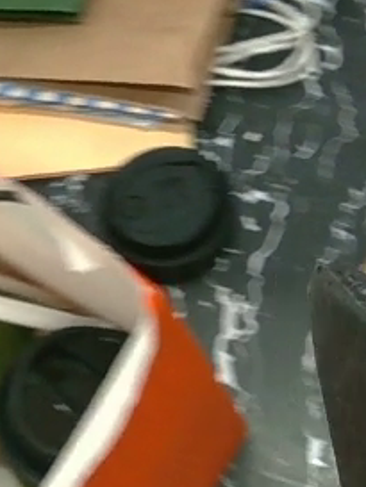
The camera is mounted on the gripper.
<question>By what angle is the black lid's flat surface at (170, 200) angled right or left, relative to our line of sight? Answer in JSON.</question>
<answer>{"direction": "left", "degrees": 10}</answer>
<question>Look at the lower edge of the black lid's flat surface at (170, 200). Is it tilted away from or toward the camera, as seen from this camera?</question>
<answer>Toward</answer>
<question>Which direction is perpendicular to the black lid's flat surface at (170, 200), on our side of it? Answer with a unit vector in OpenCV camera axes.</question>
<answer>x=-0.13, y=-0.41, z=-0.90</answer>
